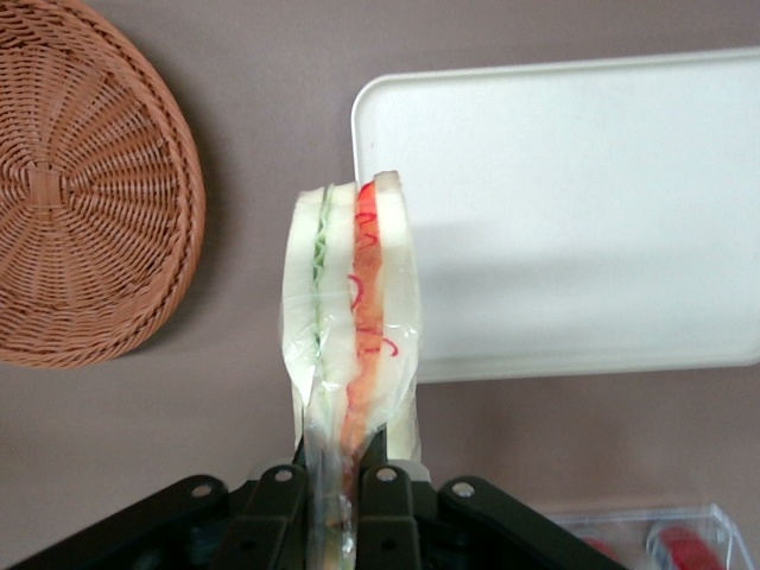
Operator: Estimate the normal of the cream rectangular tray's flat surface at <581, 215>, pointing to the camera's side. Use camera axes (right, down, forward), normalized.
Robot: (-0.01, 0.23, -0.97)
